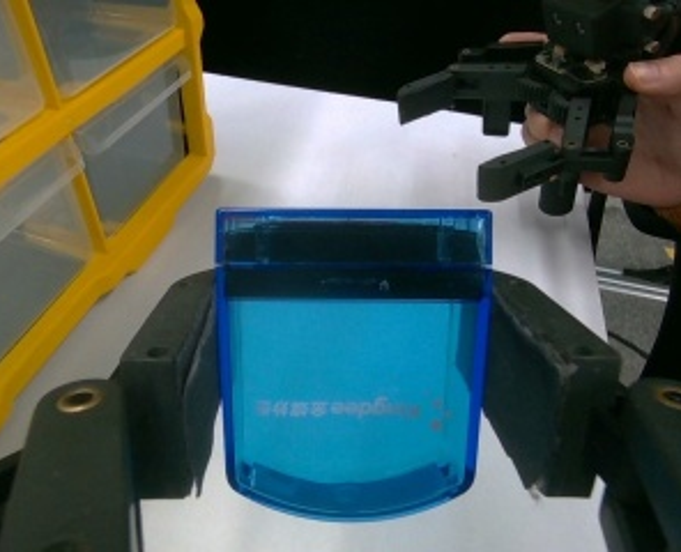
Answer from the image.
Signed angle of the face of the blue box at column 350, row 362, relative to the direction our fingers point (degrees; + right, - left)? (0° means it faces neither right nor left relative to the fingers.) 1
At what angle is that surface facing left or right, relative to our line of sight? Right by 7 deg.
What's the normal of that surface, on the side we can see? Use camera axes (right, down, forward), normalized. x=0.11, y=0.00, z=-0.99
